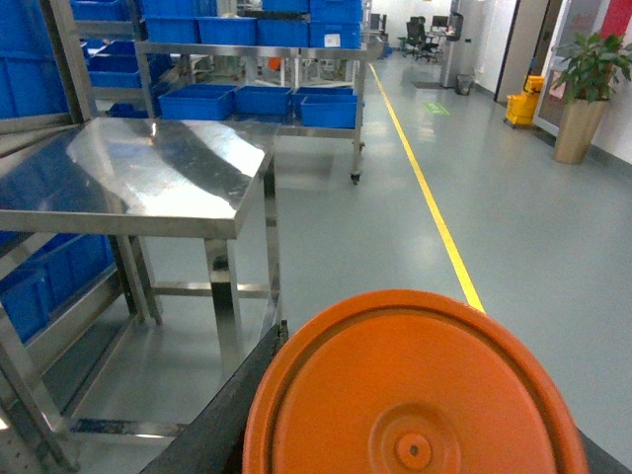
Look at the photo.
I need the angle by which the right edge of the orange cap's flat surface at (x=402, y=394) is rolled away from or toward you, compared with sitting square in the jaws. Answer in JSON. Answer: {"direction": "toward", "degrees": 4}
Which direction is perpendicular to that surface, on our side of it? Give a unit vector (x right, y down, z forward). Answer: (-0.09, -0.30, -0.95)
